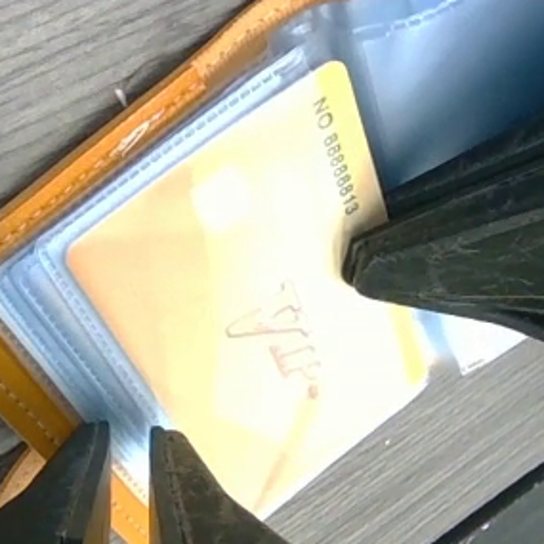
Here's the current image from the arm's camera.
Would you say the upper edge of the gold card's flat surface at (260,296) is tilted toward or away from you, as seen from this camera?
Toward
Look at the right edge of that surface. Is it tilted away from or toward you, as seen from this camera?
Away
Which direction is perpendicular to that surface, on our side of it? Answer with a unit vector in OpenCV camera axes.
[0.56, 0.41, -0.72]
